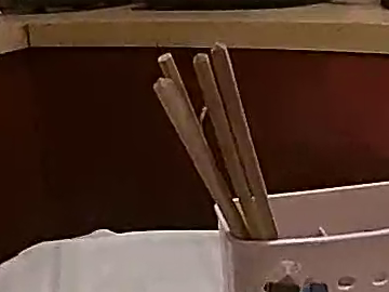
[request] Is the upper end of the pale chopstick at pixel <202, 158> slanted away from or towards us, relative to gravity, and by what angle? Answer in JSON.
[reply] {"direction": "towards", "degrees": 18}
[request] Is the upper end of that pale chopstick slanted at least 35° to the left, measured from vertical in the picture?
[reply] no
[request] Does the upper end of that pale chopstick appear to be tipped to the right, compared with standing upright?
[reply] no
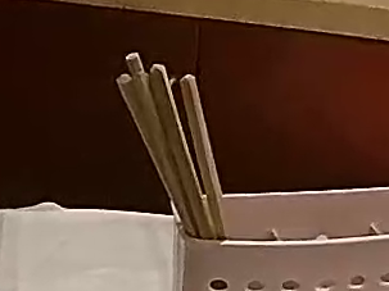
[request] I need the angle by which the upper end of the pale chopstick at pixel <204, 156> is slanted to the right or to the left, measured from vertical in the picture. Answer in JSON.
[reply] {"direction": "left", "degrees": 12}
